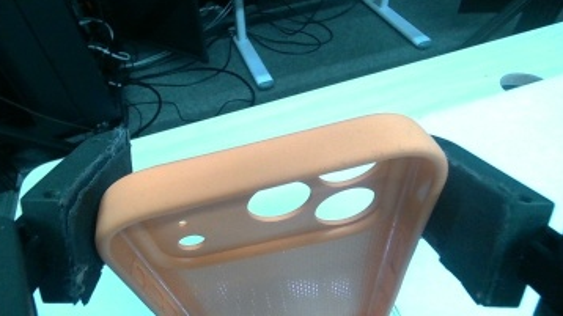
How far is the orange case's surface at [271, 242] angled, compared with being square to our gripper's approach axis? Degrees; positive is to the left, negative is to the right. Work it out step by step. Normal (right, down, forward): [0.19, 0.71, -0.68]
Fingers: [-0.13, -0.38, 0.91]
Result: -5
